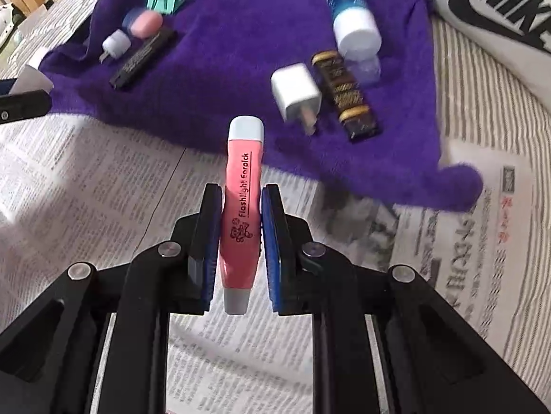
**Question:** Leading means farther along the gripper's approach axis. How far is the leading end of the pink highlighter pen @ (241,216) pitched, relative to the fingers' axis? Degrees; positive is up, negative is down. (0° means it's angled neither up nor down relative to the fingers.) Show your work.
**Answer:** Ends: upper (247,116); lower (235,314)
Axis, lower to upper (right, down, forward): (0.03, -0.99, 0.14)
Fingers: (-0.11, -0.53, 0.84)
Result: 50

